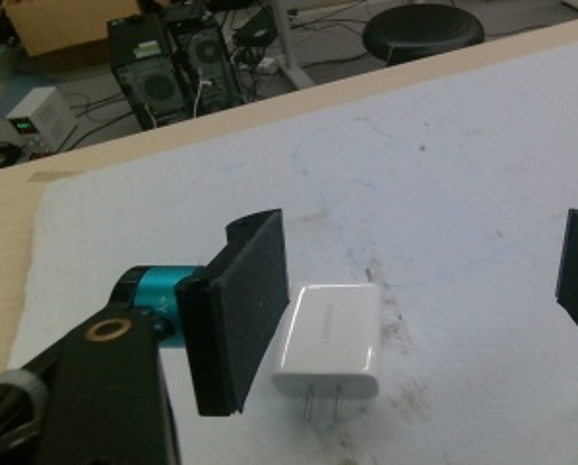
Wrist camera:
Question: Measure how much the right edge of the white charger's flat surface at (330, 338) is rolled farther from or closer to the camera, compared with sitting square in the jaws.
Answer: 2 degrees farther

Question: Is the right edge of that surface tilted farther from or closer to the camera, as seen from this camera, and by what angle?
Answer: 5 degrees closer

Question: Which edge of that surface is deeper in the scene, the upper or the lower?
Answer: upper

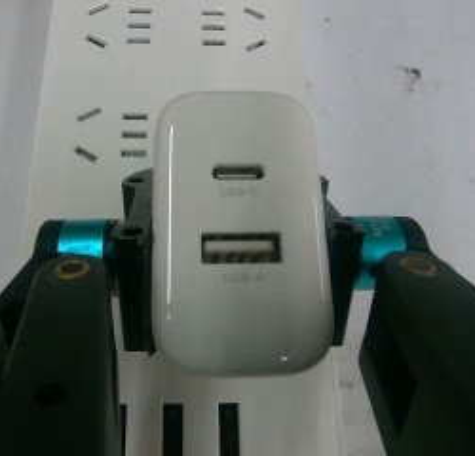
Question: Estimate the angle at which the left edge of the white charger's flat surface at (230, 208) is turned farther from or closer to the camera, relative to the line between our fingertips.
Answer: 4 degrees farther

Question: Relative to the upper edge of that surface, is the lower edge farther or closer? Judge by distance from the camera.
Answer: closer

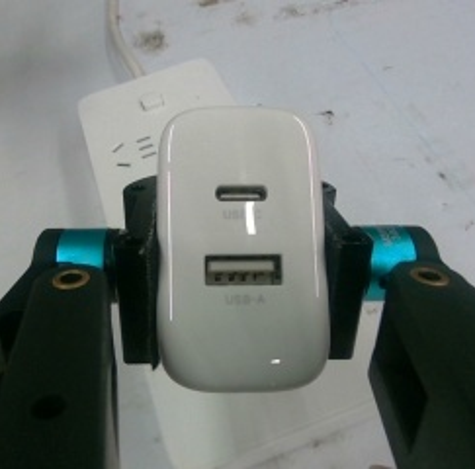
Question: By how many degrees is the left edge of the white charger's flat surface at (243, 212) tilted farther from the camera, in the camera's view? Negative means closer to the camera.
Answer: -2

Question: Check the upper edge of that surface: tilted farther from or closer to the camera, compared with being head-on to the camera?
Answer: farther

